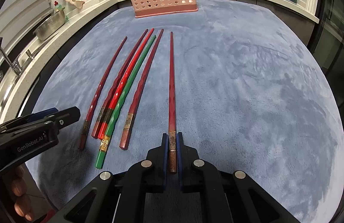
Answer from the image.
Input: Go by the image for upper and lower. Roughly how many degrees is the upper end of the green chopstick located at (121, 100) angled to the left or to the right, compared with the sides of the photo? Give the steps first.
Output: Ends: upper (155, 35); lower (97, 168)
Result: To the right by 23 deg.
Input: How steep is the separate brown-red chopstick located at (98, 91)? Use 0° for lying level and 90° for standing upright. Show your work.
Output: Ends: lower (80, 149); upper (126, 36)
Axis, upper to lower (right, down, forward): x=-0.05, y=0.88, z=-0.48
Up: x=-0.15, y=-0.48, z=-0.86
Result: 0 deg.
